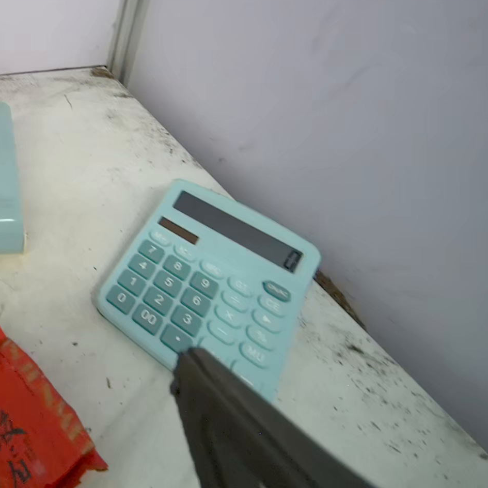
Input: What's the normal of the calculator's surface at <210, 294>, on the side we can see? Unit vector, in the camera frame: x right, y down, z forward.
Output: x=0.38, y=-0.56, z=-0.74
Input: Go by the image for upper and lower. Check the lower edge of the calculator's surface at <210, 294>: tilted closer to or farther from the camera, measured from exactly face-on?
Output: closer
